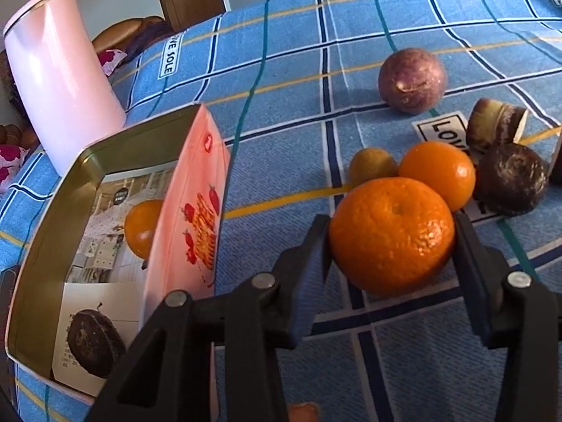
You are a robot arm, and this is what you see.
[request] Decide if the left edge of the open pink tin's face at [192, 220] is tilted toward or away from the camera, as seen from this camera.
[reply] Toward
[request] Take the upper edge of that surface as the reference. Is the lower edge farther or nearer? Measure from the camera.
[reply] Nearer
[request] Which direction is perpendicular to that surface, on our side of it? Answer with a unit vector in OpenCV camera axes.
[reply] (0.93, -0.25, -0.26)
